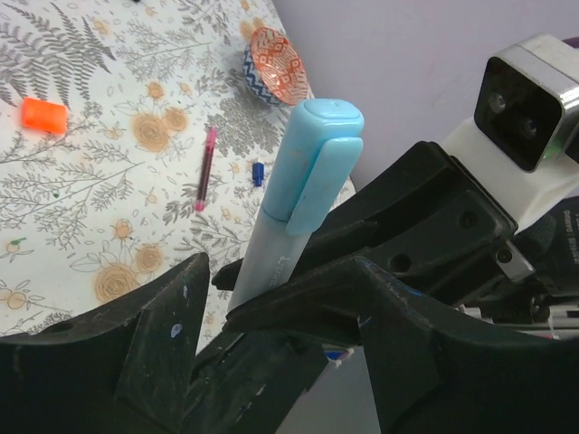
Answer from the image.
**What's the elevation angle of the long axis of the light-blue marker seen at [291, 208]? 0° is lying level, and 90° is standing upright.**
55 degrees

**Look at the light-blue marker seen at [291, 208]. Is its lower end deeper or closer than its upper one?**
deeper

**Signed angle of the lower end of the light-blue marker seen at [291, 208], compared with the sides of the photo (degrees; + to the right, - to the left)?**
-26

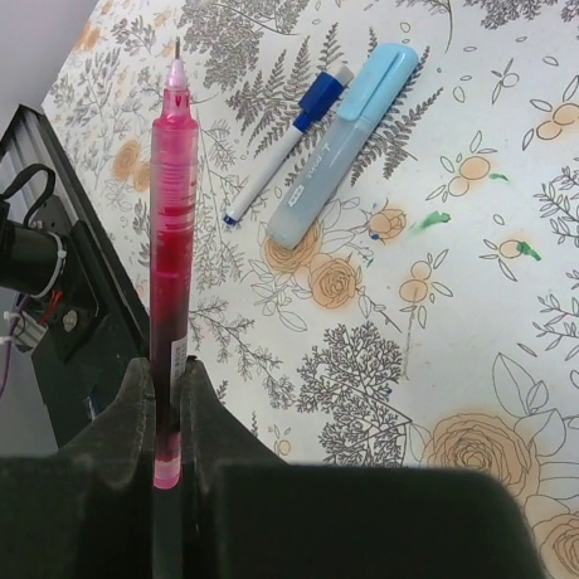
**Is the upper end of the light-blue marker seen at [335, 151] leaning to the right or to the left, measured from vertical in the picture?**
right

